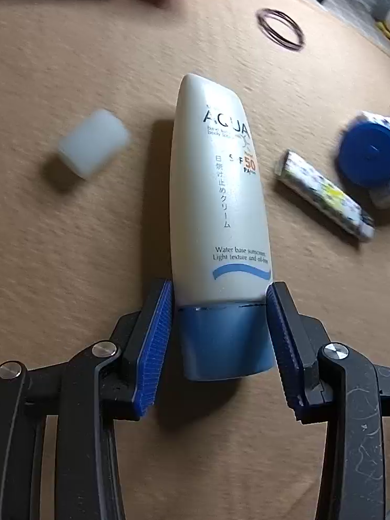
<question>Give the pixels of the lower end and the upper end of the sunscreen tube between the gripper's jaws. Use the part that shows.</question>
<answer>(x=226, y=379) and (x=207, y=72)</answer>
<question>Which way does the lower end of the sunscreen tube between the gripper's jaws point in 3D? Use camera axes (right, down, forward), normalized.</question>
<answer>[0.04, 0.98, -0.20]</answer>
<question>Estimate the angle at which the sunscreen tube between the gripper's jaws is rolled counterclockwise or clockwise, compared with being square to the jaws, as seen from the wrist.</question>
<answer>4 degrees counterclockwise.</answer>
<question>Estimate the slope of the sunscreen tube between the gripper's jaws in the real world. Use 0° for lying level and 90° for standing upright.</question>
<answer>0 degrees.</answer>
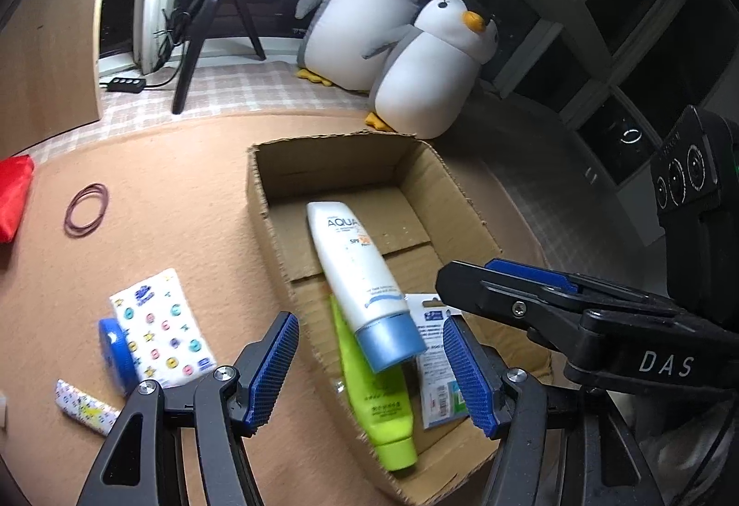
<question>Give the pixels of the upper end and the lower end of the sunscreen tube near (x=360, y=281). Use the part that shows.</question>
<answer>(x=319, y=198) and (x=402, y=362)</answer>
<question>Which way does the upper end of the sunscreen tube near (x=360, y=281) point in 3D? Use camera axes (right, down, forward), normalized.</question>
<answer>[-0.42, -0.77, 0.48]</answer>
